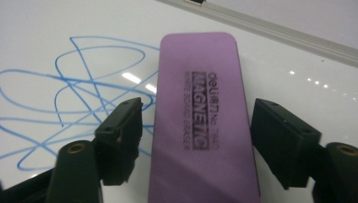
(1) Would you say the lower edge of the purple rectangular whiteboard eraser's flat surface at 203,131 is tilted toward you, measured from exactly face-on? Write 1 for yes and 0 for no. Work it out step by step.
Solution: Normal (right, down, forward): x=-0.05, y=-0.40, z=-0.92
Result: 1
